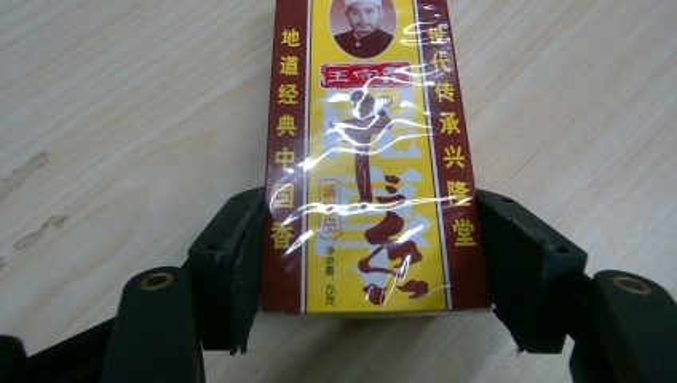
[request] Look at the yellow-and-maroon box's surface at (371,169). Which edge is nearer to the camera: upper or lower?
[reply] lower
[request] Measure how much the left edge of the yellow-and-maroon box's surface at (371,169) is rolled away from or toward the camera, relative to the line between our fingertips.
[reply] away by 1°
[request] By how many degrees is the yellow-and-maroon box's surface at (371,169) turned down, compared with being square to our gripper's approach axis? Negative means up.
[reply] -37
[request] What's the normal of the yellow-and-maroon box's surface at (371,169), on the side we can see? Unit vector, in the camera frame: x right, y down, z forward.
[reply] x=-0.02, y=-0.33, z=-0.94
